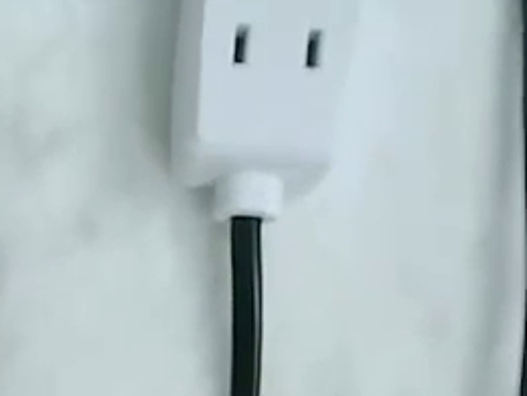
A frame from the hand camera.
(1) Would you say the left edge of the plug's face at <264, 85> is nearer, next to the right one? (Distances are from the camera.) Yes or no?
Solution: yes
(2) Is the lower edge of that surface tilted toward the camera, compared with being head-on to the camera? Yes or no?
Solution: yes
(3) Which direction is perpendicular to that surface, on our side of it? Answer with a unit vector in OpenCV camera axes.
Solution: (0.22, -0.27, -0.94)
